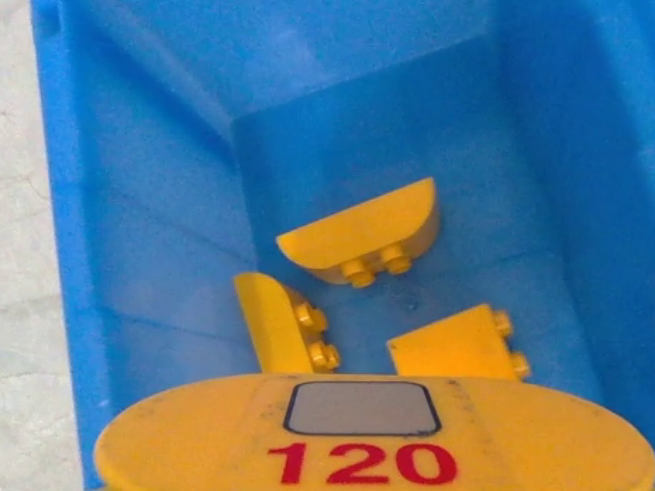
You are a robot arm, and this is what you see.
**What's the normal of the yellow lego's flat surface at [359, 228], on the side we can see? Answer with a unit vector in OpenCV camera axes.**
x=-0.28, y=-0.23, z=-0.93

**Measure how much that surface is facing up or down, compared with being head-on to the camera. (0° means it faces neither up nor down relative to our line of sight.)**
15 degrees up

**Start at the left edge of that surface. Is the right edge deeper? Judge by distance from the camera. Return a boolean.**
false

